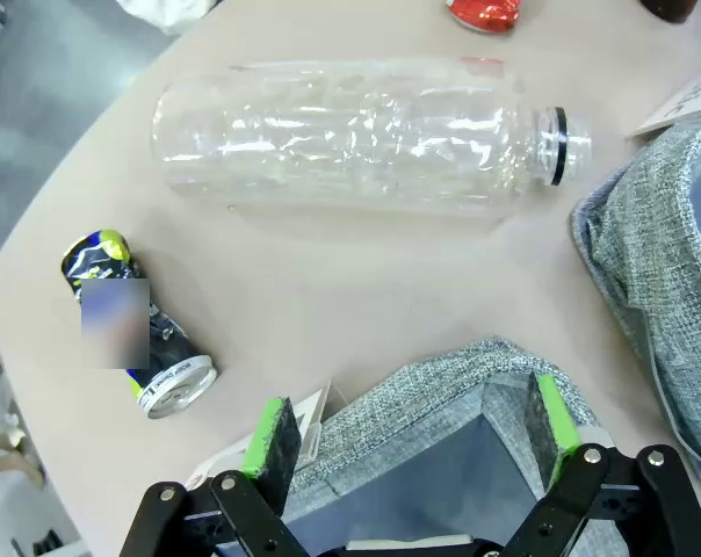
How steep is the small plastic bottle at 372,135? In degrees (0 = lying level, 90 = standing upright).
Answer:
7 degrees
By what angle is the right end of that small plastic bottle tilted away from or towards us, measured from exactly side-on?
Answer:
6 degrees towards
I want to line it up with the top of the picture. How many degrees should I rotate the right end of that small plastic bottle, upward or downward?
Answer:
Turn it 3 degrees up
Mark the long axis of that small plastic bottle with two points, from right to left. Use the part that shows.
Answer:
588,158 and 154,139
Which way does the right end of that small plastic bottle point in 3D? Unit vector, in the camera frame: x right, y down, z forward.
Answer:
[0.99, 0.08, -0.12]
